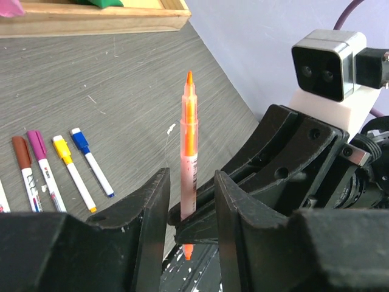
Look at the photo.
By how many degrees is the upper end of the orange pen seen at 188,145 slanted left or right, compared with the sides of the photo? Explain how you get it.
Ends: upper 189,71; lower 188,219
Result: Right by 1°

